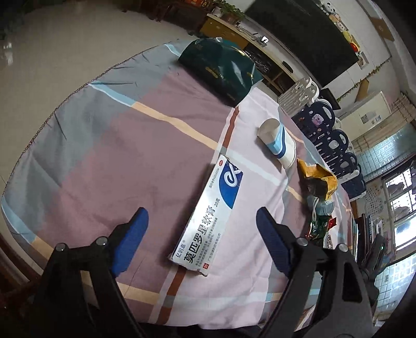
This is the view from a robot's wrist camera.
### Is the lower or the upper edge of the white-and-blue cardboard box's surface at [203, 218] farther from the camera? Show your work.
Normal (right, down, forward): [0.51, -0.39, -0.77]
Result: the upper edge

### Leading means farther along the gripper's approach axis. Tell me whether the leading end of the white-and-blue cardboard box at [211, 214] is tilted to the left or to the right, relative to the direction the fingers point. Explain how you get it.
Ends: upper [234, 157]; lower [186, 269]
Axis, lower to upper (right, down, forward): [0.37, -0.71, 0.60]
Fingers: [-0.05, -0.28, 0.96]
Result: to the right

